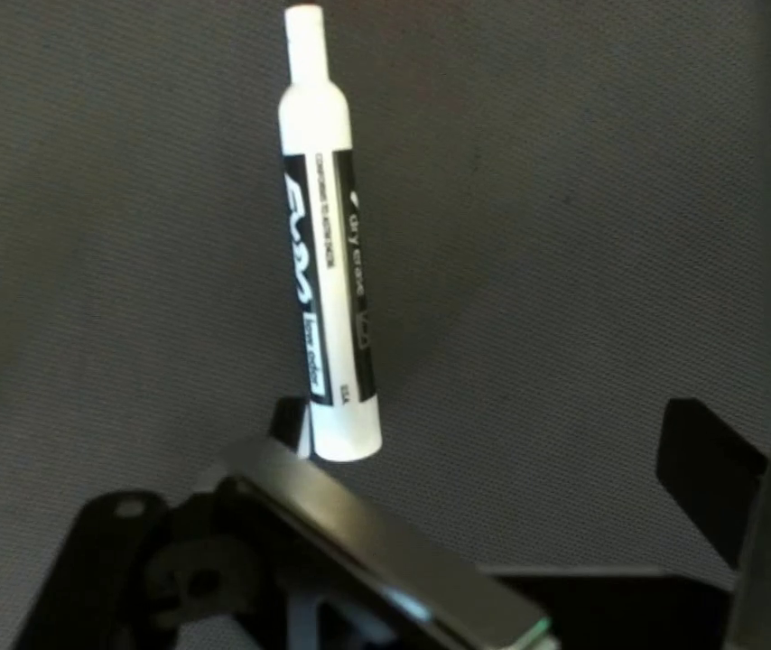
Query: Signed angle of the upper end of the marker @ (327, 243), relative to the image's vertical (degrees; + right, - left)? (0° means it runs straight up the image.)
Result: -5
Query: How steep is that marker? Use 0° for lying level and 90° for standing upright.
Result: 3 degrees
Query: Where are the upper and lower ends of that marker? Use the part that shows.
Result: (305, 4) and (346, 462)
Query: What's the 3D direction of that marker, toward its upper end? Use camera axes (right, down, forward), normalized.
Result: (-0.07, -0.98, -0.20)
